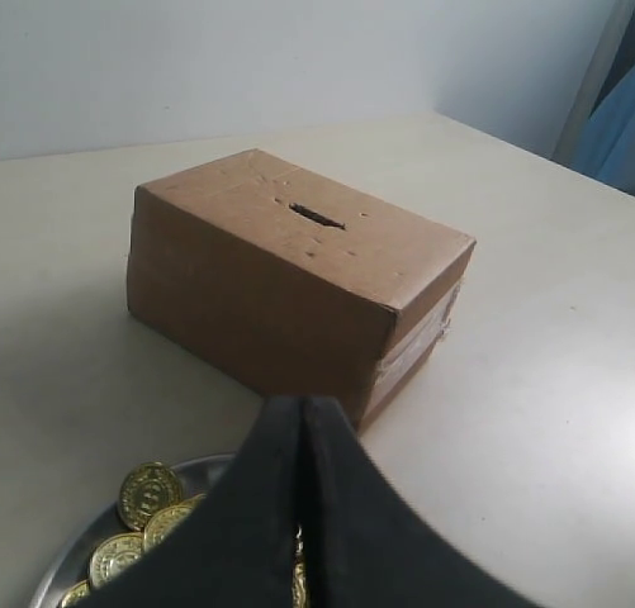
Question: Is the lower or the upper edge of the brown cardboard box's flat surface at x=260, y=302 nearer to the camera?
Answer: The upper edge.

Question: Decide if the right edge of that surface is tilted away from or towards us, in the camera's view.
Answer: Towards us.

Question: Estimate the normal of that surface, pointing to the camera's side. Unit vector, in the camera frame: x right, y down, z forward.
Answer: (-0.52, 0.39, -0.76)

